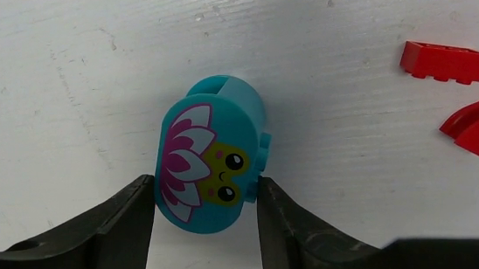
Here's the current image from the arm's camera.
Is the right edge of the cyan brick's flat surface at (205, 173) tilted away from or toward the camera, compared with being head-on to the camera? toward the camera
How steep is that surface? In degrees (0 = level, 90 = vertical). 4°
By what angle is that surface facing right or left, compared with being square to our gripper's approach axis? 9° left
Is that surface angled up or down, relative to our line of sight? down
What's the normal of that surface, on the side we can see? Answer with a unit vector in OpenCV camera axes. (-0.09, 0.31, -0.95)
